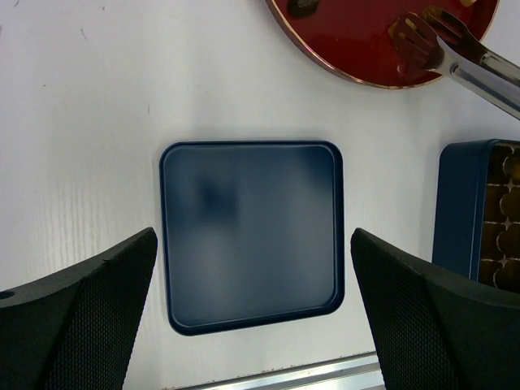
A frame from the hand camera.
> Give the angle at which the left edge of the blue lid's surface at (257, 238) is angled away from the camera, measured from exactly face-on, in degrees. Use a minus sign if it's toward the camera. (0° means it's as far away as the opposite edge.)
-15
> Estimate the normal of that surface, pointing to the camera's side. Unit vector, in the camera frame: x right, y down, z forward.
x=0.26, y=0.05, z=-0.96
